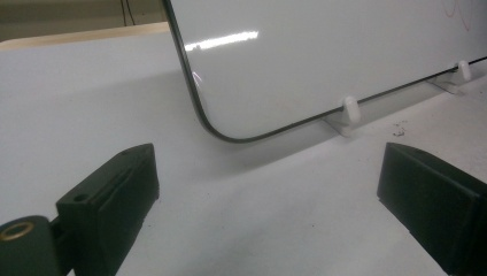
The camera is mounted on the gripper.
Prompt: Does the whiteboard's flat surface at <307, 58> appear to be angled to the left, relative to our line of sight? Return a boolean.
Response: false

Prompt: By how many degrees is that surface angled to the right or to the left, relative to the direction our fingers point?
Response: right by 24 degrees

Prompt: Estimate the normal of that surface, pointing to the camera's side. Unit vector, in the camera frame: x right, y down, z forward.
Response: x=0.39, y=0.02, z=-0.92

